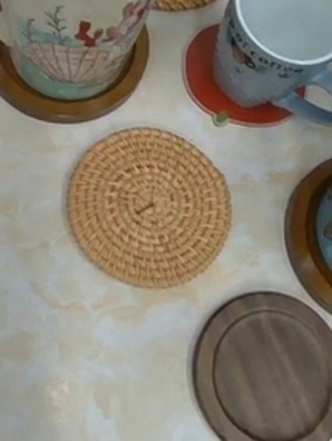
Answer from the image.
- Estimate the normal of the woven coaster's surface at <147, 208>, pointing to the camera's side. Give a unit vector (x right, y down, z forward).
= [0.21, -0.25, -0.94]
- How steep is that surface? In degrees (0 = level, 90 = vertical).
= 1 degree
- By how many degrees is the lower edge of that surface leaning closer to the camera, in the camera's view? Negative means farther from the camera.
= 16
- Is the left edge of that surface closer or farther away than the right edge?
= closer
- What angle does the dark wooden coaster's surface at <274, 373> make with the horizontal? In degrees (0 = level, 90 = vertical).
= 1 degree
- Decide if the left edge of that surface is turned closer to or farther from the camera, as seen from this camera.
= closer
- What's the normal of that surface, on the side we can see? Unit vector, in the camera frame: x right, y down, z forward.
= [0.21, -0.25, -0.95]
